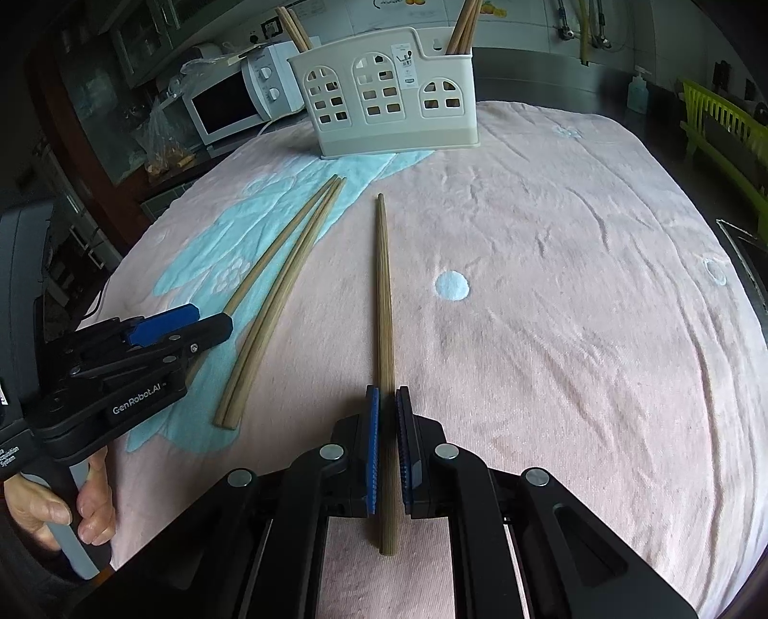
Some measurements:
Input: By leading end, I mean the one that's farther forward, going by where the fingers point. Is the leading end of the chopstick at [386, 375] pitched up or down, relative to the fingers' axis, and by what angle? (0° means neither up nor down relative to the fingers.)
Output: 38 deg up
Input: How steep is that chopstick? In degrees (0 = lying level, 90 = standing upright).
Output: 0 deg
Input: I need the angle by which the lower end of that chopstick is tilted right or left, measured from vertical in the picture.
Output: 2 deg right
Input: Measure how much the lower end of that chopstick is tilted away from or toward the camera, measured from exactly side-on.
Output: 40 deg toward the camera
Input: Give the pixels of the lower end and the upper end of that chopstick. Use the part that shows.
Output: [391, 555] and [380, 193]
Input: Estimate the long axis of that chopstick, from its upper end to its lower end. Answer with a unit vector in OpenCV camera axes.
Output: (0.03, 0.78, -0.63)
